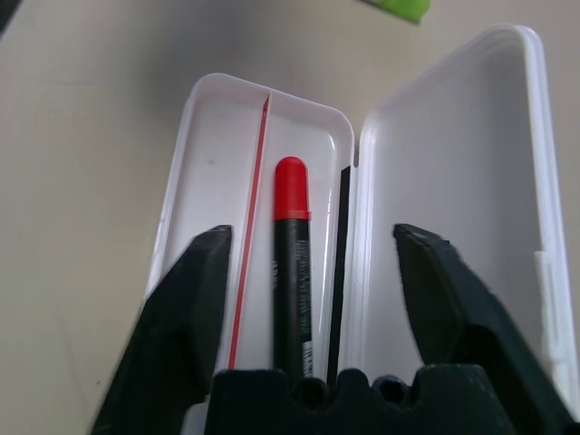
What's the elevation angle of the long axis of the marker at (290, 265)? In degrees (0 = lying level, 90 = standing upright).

2 deg

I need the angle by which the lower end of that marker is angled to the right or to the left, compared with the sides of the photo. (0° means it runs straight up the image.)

To the right by 1 deg

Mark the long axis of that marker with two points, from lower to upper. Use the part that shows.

(292, 382) and (289, 157)

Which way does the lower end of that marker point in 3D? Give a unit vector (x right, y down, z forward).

(0.02, 0.97, -0.25)

